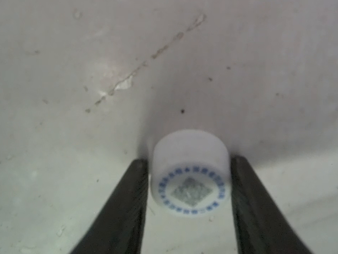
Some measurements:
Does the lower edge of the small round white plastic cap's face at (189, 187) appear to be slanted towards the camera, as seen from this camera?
no

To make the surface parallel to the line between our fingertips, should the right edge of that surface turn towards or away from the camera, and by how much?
0°

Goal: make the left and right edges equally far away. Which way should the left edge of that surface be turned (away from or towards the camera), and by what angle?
0°

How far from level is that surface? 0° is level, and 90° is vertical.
4°

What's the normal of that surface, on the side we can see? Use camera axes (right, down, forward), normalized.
x=-0.07, y=0.66, z=-0.75

